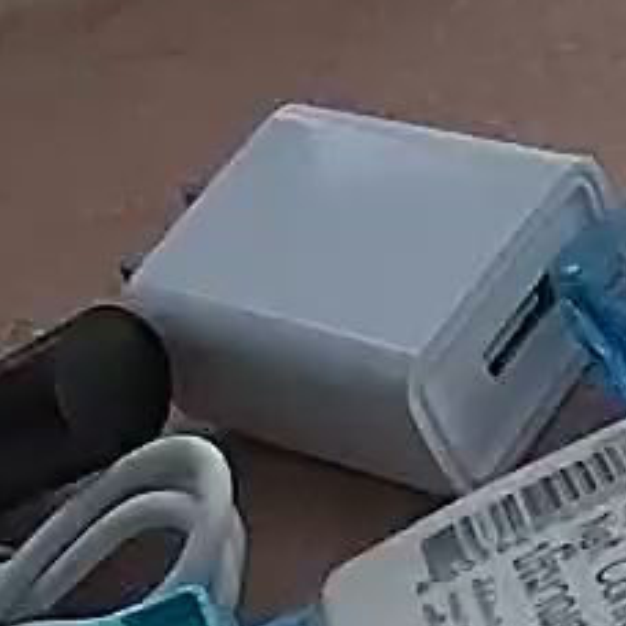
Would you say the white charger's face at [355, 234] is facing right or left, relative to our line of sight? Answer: left
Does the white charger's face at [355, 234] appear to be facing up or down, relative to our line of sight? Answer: up
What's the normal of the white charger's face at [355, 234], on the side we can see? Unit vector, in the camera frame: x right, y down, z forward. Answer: x=-0.42, y=-0.65, z=-0.63
